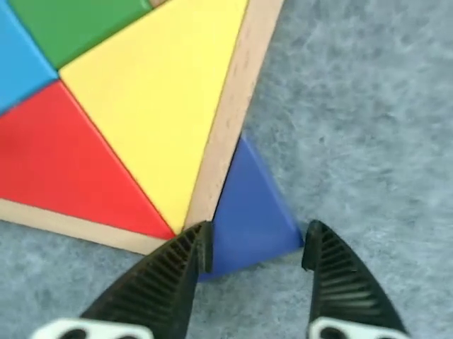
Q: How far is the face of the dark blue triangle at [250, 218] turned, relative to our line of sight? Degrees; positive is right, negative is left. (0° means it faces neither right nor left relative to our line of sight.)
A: 0
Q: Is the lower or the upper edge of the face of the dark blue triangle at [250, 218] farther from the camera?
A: lower
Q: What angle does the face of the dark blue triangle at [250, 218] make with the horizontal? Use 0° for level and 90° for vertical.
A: 1 deg
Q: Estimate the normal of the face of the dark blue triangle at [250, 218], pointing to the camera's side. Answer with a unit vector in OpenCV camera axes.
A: [-0.07, 0.39, -0.92]
